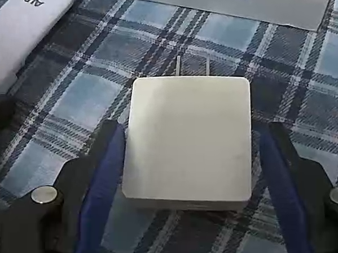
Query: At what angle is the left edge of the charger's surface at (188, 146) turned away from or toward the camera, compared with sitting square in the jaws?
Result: Away by 4°
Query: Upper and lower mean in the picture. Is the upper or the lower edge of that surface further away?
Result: Upper
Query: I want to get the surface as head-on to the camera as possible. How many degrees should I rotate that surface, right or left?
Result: Turn it right by 4°
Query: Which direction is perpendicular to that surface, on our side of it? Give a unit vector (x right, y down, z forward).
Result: [-0.11, -0.39, -0.91]
